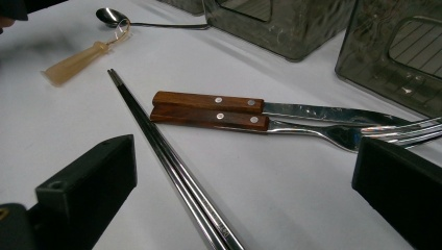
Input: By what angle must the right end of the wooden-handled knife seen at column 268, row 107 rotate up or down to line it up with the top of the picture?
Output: turn it 6° up
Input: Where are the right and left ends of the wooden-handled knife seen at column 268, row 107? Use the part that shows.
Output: column 409, row 122 and column 153, row 95
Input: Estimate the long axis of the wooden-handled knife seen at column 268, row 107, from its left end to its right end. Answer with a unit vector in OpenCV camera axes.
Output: (0.97, 0.12, -0.22)
